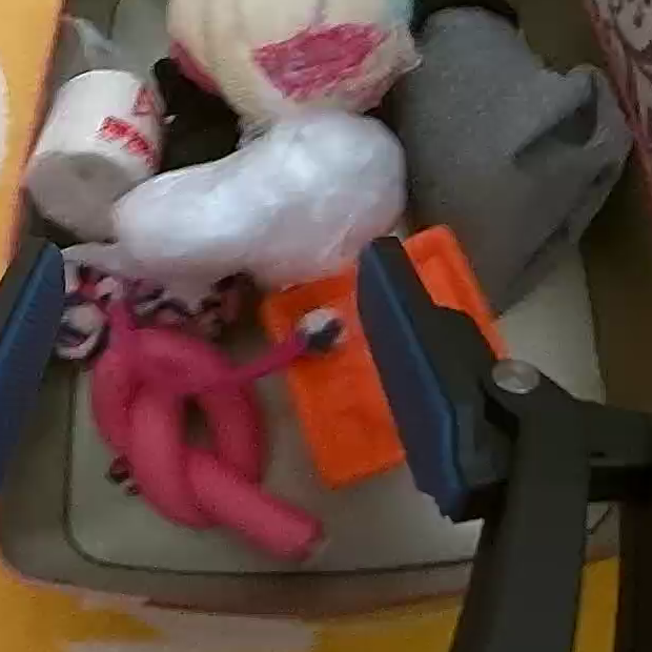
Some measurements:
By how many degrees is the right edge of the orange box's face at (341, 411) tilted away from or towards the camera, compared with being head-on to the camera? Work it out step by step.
Normal (right, down, forward): x=-0.04, y=-0.21, z=-0.98
Result: 1° towards

